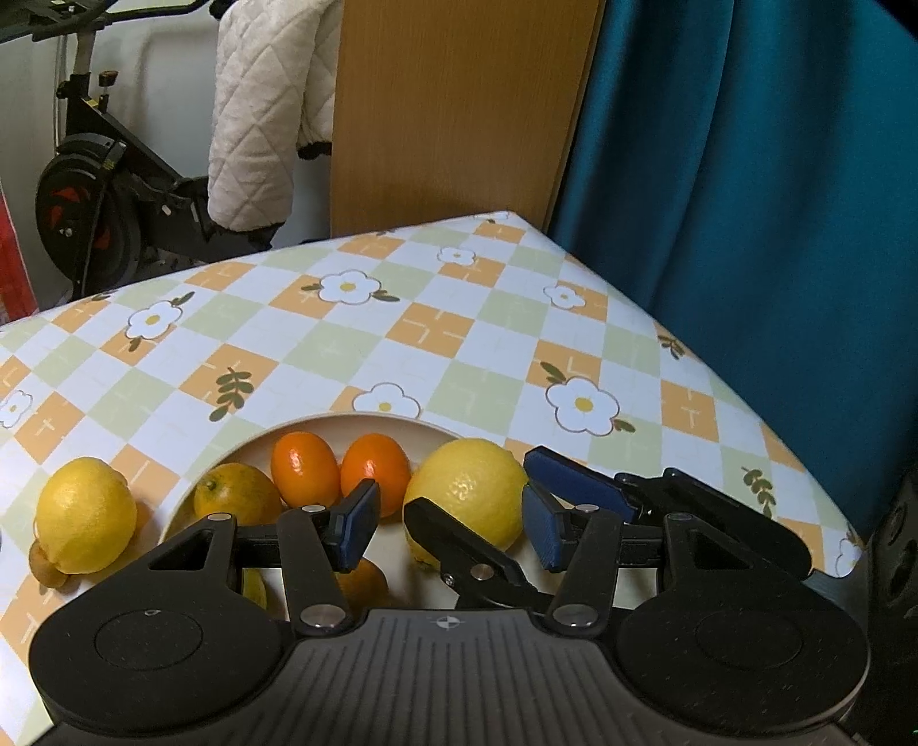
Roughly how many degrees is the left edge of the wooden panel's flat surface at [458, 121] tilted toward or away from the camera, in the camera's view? Toward by 1°.
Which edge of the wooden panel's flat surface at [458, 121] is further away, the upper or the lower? Lower.
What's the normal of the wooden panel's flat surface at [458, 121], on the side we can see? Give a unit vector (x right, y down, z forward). (0.01, 0.69, -0.72)
